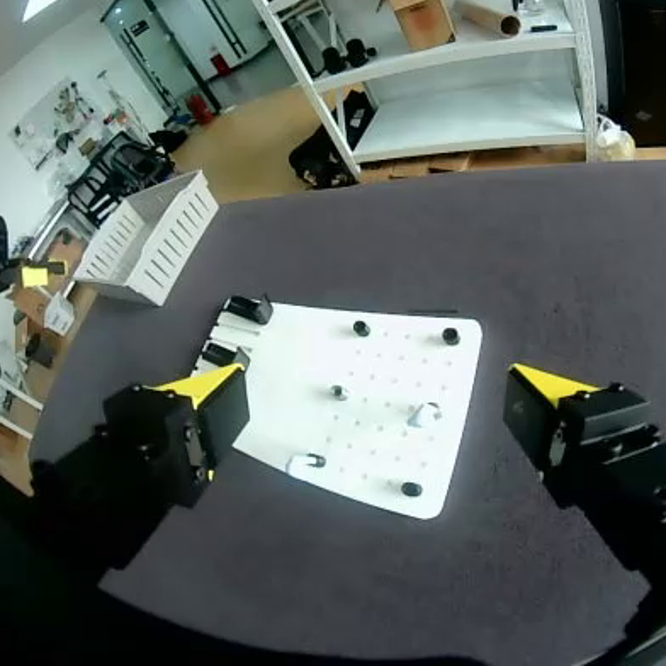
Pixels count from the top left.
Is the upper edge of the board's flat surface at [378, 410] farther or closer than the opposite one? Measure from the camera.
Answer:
farther
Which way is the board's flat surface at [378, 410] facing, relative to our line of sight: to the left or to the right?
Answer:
left
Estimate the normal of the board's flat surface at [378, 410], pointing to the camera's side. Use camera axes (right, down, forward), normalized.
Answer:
x=-0.46, y=-0.45, z=-0.77
